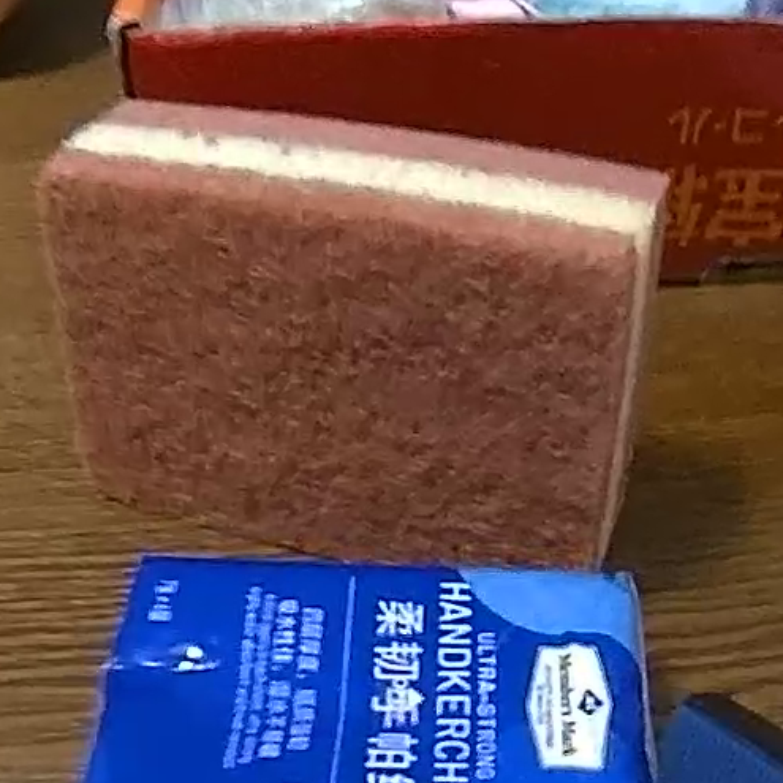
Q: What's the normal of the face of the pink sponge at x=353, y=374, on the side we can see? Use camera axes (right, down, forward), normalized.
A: (-0.30, 0.53, -0.79)
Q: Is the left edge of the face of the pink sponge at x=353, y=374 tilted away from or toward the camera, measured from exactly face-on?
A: away
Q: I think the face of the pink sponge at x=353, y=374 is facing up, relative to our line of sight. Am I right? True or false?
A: false
